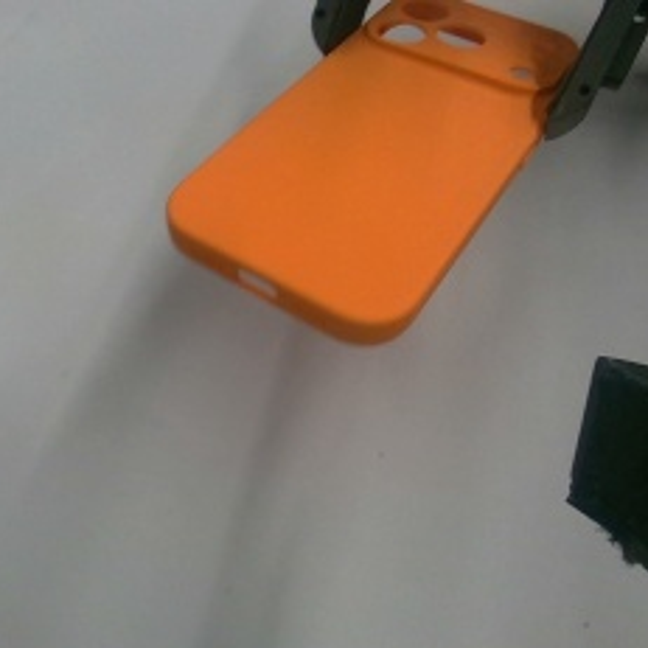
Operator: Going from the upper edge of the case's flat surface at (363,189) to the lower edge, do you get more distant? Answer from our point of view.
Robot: no
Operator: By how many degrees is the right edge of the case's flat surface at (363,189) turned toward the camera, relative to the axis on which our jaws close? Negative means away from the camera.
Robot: -1
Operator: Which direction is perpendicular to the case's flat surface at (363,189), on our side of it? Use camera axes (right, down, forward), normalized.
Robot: x=0.15, y=-0.59, z=-0.80
